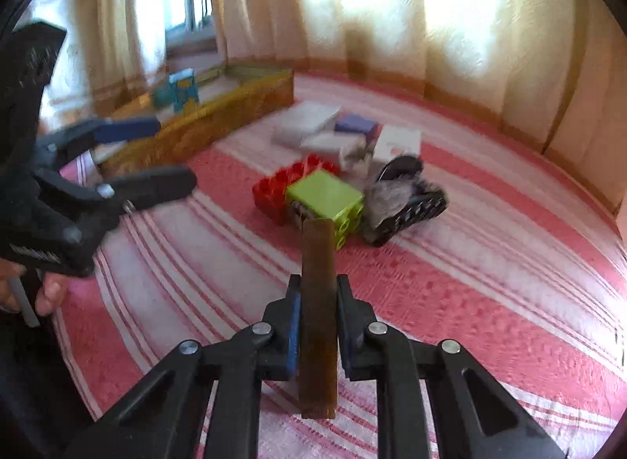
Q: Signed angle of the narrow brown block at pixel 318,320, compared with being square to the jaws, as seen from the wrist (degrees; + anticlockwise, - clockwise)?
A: -1
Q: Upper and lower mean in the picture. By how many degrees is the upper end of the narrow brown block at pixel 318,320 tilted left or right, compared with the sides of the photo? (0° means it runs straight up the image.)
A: right by 1°
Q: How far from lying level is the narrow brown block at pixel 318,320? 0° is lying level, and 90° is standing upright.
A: 18°
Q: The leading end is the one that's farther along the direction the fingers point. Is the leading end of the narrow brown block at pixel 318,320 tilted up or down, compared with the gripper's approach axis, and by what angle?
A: up by 51°
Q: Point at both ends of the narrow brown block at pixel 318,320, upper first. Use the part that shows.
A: 319,219 and 316,418
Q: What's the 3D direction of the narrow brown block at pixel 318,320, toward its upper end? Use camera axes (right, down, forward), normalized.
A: x=0.02, y=-0.93, z=0.37
